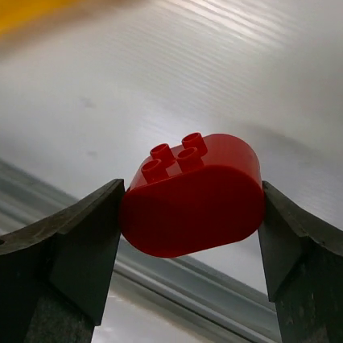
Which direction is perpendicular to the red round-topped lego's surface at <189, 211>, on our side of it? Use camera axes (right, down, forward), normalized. [-0.12, 0.39, -0.91]
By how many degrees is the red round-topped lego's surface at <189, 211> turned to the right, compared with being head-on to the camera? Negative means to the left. -4
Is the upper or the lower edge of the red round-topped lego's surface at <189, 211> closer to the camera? the upper edge
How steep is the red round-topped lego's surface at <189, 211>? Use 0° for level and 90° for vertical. 12°
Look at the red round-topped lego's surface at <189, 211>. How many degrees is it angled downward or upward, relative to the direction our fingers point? upward by 31°
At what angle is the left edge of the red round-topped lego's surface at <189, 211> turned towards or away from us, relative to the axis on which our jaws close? away from us by 1°
